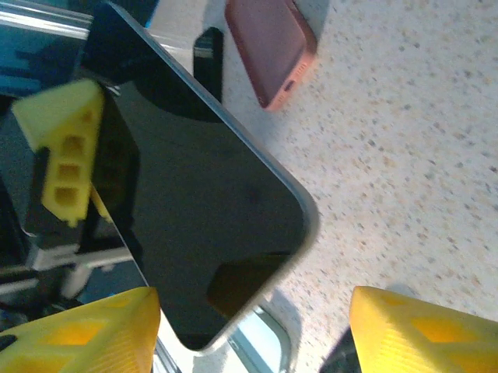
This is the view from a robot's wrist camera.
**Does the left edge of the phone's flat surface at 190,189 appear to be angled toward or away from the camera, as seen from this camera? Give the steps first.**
Normal (right, down, forward): [-0.62, -0.01, -0.78]
Result: away

